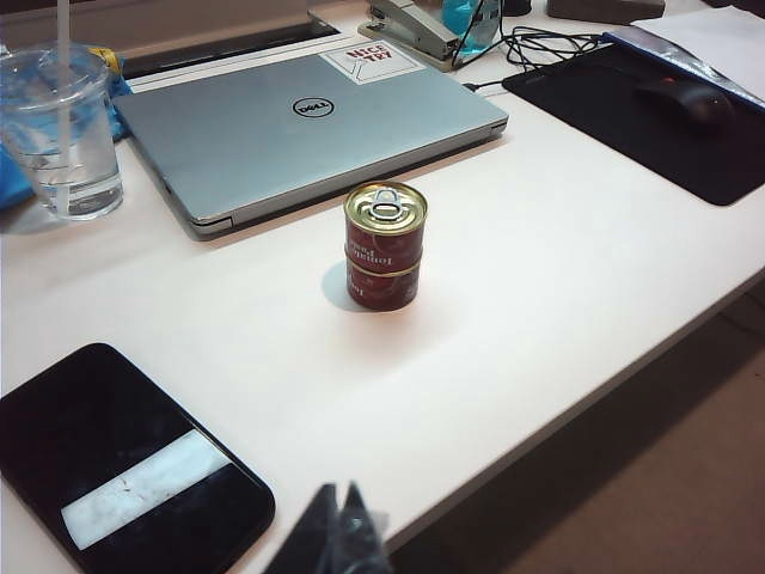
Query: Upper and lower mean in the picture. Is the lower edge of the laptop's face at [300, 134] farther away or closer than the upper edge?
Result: Closer.
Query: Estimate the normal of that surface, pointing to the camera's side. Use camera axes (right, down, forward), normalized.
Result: (0.03, -0.70, -0.71)
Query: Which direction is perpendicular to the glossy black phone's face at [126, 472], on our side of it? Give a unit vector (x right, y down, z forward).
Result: (0.04, -0.69, -0.72)
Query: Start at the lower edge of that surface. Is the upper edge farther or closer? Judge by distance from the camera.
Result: Farther.
